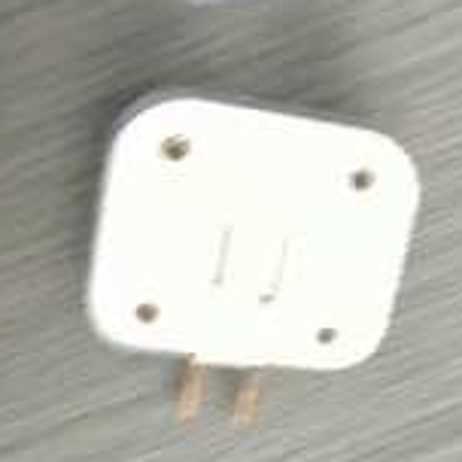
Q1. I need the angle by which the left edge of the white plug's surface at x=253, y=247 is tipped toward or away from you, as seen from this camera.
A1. 9 degrees toward me.

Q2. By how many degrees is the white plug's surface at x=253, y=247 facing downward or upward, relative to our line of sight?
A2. 17 degrees downward.

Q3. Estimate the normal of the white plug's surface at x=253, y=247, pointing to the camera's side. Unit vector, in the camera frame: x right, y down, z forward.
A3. x=0.13, y=0.27, z=-0.95

